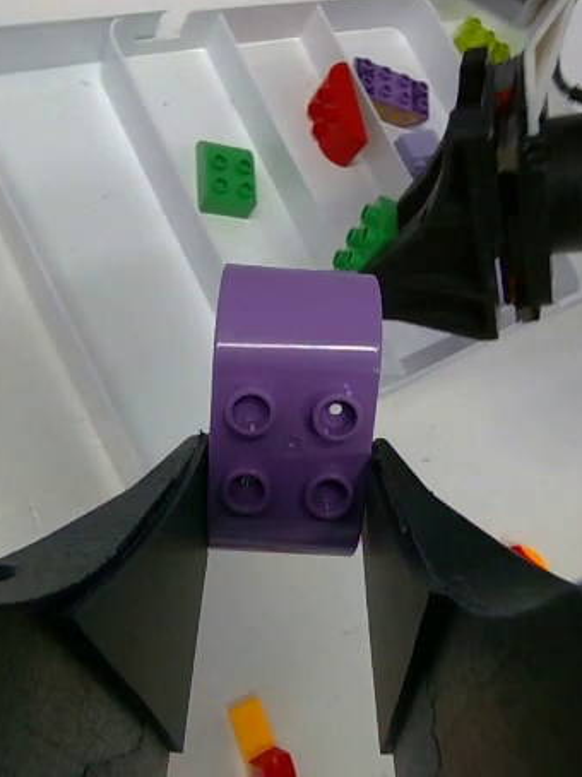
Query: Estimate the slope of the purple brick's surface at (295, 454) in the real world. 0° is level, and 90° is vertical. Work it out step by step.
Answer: Normal (right, down, forward): x=0.01, y=0.38, z=-0.93
Up: x=0.40, y=-0.26, z=-0.88
Result: 44 deg
